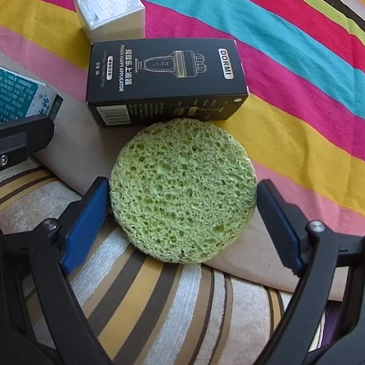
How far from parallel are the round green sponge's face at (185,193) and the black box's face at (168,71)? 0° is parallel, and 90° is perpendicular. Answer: 3 degrees
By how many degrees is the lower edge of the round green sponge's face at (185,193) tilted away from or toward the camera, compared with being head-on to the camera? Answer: 2 degrees toward the camera
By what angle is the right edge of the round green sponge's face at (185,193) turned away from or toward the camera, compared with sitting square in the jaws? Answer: 4 degrees away from the camera
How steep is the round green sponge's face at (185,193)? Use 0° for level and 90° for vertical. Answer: 3 degrees
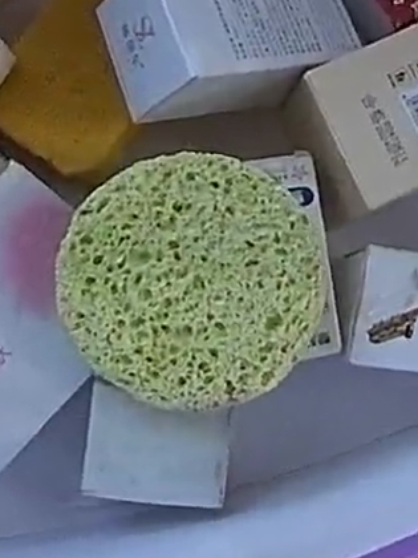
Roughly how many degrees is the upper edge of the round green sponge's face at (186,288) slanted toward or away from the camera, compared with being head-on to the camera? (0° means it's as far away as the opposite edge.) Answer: 1 degree toward the camera
